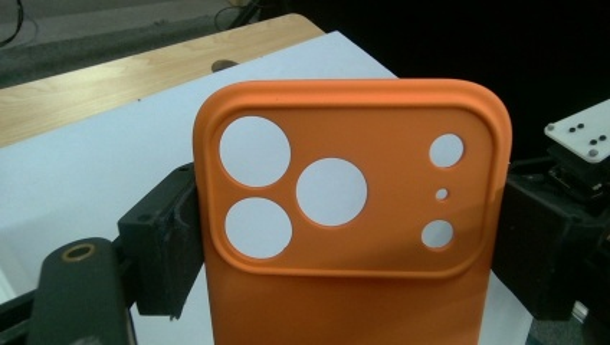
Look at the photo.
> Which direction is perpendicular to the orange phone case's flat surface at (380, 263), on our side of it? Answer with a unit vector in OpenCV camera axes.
x=-0.04, y=0.23, z=-0.97
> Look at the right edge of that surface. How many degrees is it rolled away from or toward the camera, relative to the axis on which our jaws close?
toward by 2 deg
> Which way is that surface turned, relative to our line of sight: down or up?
down
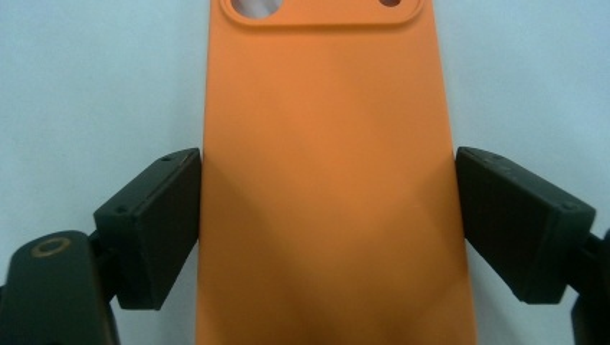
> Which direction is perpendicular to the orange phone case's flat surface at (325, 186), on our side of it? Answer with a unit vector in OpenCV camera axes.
x=-0.02, y=-0.21, z=-0.98
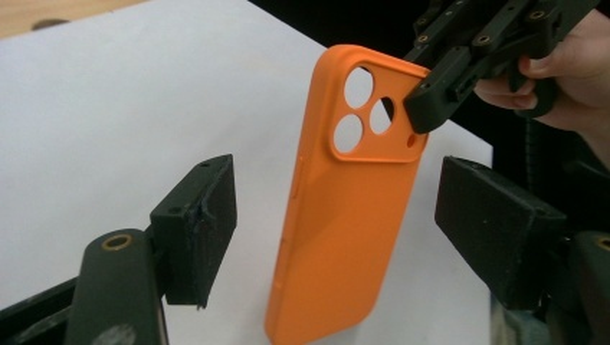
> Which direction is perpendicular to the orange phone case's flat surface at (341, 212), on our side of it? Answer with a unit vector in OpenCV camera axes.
x=0.53, y=0.34, z=-0.78
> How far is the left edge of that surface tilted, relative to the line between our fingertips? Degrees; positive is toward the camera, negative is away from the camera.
32
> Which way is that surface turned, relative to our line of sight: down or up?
down
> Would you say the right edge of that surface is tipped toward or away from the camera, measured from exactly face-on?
away
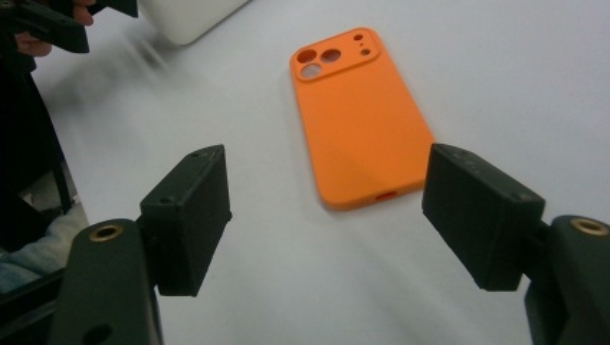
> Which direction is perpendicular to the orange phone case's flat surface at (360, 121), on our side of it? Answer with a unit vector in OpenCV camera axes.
x=-0.29, y=-0.51, z=-0.81
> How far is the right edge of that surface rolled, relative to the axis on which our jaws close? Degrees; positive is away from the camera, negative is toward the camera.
-17
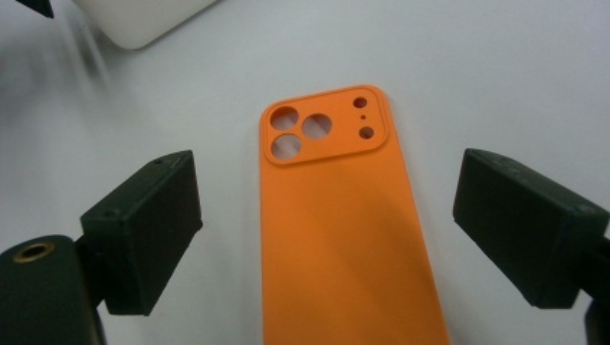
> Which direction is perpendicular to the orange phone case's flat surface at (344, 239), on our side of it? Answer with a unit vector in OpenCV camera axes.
x=-0.21, y=-0.44, z=-0.87
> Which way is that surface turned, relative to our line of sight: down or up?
up
